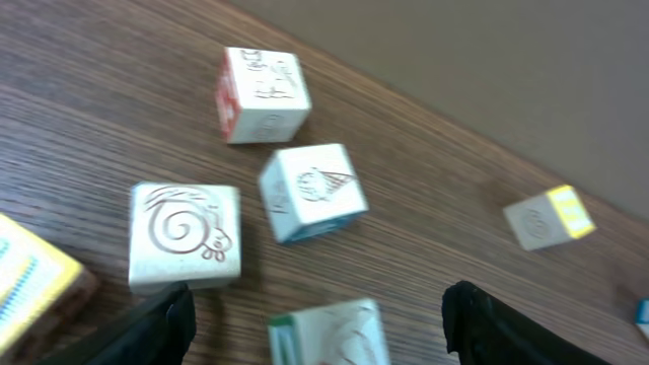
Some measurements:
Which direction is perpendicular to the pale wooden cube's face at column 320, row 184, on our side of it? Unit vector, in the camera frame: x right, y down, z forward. (0.38, -0.40, -0.83)
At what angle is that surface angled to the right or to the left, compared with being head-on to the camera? 24° right.
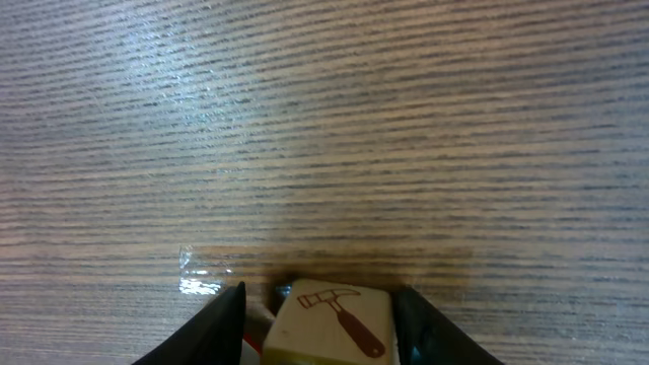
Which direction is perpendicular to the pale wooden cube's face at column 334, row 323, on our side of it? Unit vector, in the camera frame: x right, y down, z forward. (0.04, -0.95, -0.31)
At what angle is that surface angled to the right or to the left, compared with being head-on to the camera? 5° right.
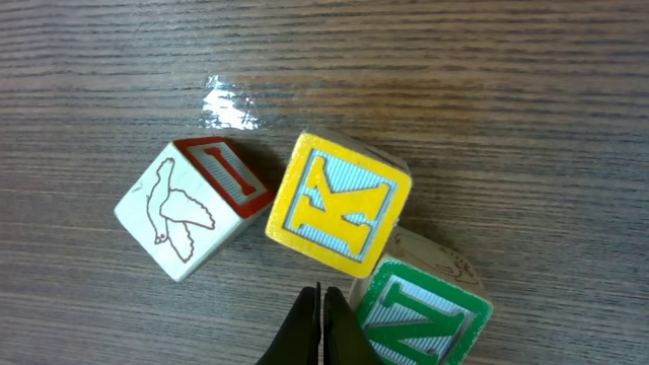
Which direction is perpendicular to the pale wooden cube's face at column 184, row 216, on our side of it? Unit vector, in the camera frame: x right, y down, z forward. (-0.20, 0.17, -0.97)
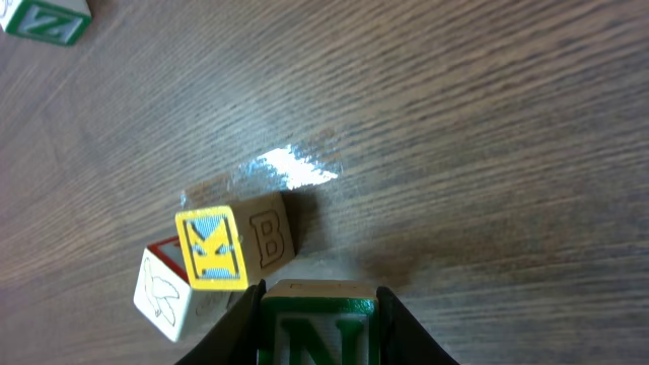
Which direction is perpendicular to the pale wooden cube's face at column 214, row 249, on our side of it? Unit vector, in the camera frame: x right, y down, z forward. (-0.45, 0.12, -0.88)
